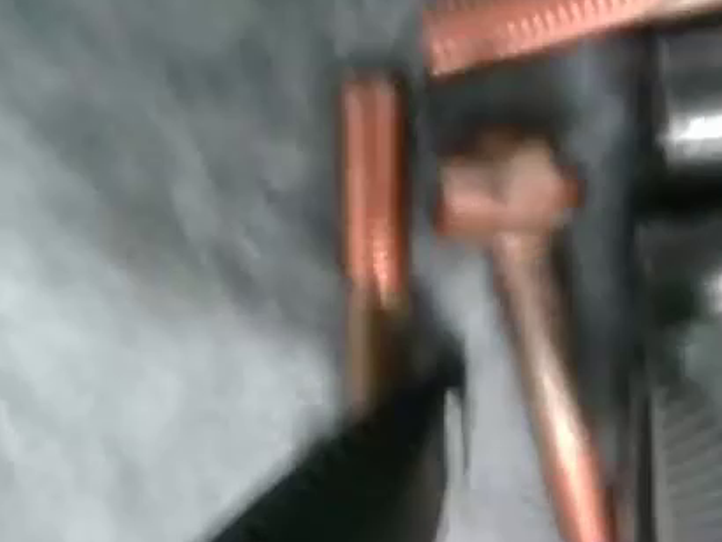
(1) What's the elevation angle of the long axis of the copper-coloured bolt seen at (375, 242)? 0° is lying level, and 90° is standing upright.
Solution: 2°
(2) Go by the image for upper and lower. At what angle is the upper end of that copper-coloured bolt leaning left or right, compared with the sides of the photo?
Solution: Left by 1°
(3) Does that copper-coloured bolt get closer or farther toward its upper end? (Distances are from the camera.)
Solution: Closer
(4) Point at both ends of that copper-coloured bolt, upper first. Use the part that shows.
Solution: (371, 76) and (378, 406)
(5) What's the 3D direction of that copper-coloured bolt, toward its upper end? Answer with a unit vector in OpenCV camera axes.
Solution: x=-0.03, y=-0.89, z=-0.45
